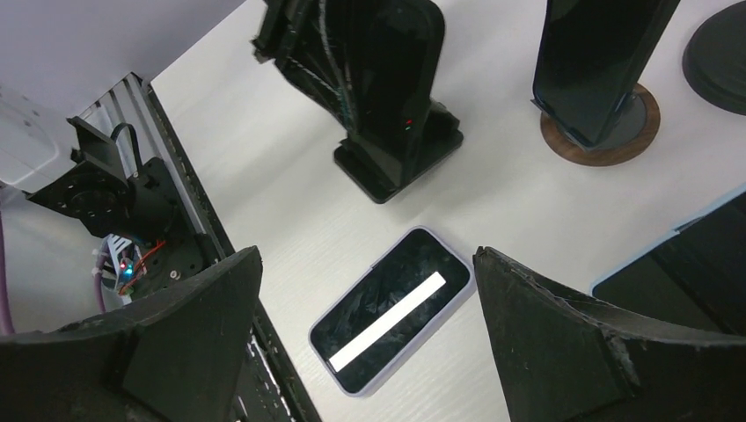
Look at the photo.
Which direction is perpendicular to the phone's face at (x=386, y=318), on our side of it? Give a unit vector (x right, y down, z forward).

[-0.31, -0.33, -0.89]

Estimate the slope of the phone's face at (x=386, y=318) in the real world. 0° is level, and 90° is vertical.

2 degrees

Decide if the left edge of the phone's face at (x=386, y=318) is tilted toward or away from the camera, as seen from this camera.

Away from the camera

